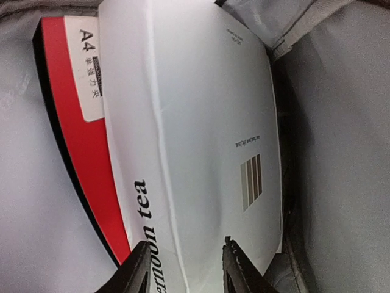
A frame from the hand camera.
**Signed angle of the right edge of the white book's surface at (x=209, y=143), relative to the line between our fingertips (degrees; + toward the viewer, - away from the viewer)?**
-51

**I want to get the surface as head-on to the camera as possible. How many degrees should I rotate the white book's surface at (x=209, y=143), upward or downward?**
Turn it downward by 2 degrees

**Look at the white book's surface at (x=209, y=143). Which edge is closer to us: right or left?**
The left edge

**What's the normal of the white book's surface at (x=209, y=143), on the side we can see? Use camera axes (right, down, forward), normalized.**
(0.79, -0.01, -0.61)

